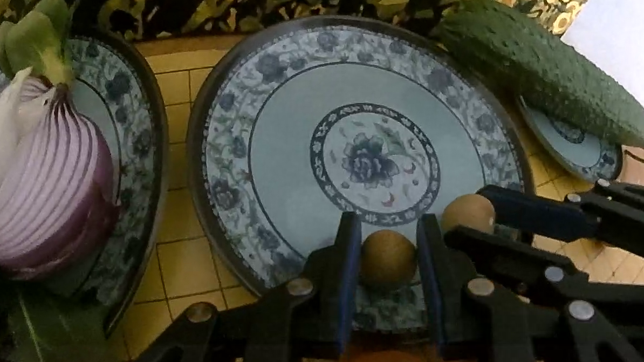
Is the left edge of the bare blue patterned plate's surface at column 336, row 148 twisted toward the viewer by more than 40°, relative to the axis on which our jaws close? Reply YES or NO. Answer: NO
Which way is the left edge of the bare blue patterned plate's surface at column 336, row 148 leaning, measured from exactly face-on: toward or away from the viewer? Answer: toward
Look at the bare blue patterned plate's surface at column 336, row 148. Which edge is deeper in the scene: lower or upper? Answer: upper
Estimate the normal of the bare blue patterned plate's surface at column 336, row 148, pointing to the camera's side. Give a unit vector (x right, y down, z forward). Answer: (0.23, -0.39, -0.89)
